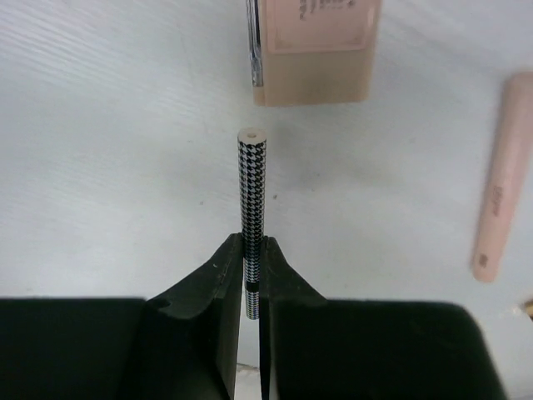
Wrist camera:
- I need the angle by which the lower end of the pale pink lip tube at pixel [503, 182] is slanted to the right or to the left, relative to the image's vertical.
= 10 deg left.
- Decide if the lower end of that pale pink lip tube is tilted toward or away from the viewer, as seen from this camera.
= Away.
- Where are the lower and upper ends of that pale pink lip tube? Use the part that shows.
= [485, 282] and [523, 72]
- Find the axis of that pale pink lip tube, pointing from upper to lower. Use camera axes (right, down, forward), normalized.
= (0.31, 0.73, 0.60)
